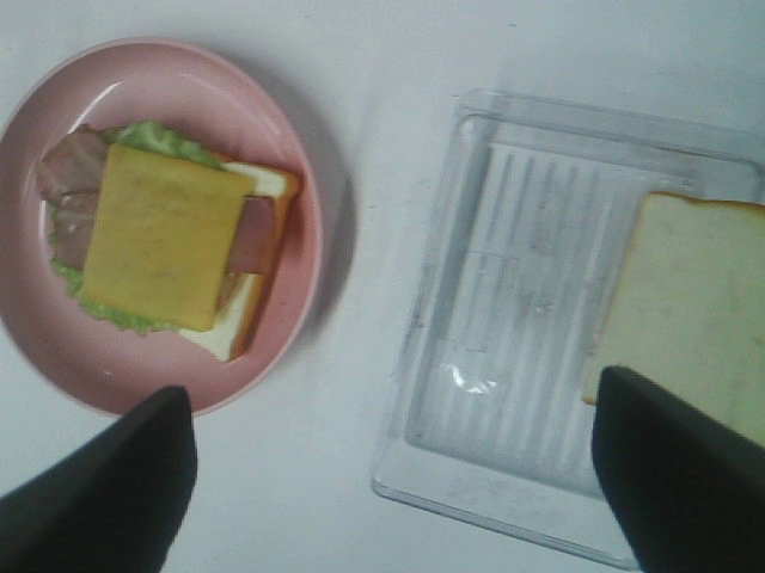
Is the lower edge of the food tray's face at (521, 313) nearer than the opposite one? No.
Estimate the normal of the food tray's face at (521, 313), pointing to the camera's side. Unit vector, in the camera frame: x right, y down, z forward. (-0.20, 0.13, -0.97)
